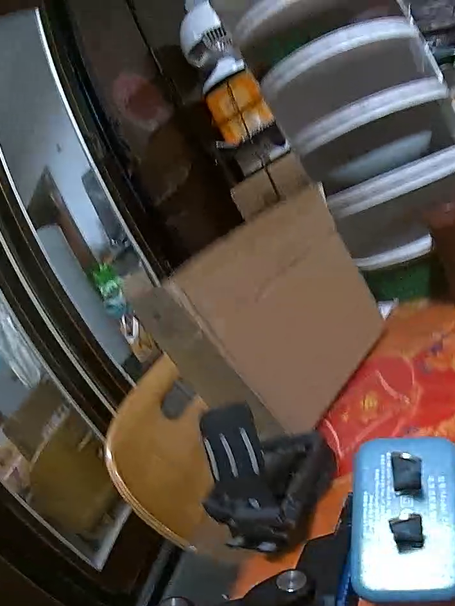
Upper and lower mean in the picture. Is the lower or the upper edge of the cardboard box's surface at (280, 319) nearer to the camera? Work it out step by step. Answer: Normal (right, down, forward): [0.49, -0.18, -0.85]
Result: Lower
